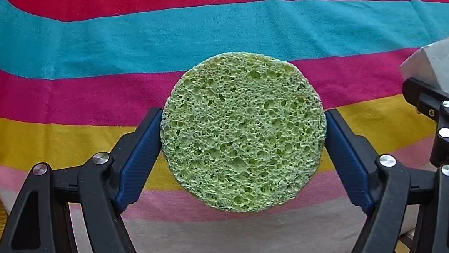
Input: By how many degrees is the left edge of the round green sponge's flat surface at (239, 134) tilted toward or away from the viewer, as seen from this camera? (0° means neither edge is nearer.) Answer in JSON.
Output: {"direction": "away", "degrees": 2}
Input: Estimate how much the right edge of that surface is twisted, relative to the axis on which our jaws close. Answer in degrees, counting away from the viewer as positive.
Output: -2
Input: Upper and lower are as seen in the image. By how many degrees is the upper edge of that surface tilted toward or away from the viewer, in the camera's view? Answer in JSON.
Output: {"direction": "away", "degrees": 2}
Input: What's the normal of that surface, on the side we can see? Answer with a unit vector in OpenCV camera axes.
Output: [-0.10, -0.06, -0.99]
